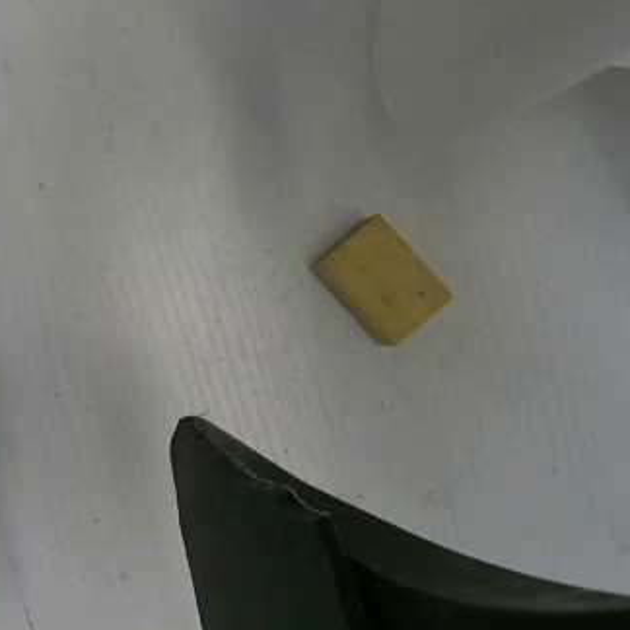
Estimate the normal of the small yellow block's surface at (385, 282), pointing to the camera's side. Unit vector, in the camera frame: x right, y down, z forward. x=0.25, y=-0.01, z=-0.97
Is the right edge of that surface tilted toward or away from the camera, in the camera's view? away
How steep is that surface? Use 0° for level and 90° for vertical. 2°
